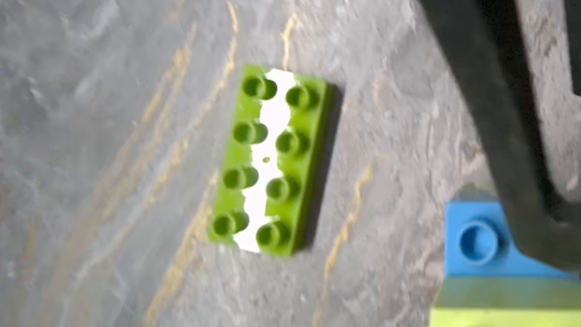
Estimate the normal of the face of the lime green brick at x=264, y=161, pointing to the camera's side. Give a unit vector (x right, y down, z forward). (-0.40, 0.06, -0.91)
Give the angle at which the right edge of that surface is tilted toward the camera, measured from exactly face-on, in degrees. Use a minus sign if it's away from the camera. 26
